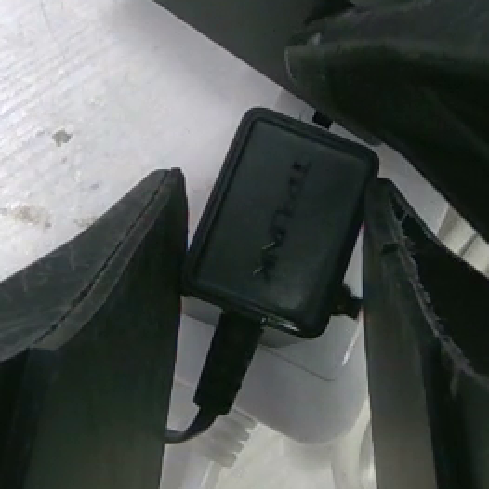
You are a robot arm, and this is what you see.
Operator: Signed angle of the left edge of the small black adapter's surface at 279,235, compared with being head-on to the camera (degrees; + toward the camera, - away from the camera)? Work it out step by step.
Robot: Normal (right, down, forward): (0.09, -0.13, -0.99)
Result: 8
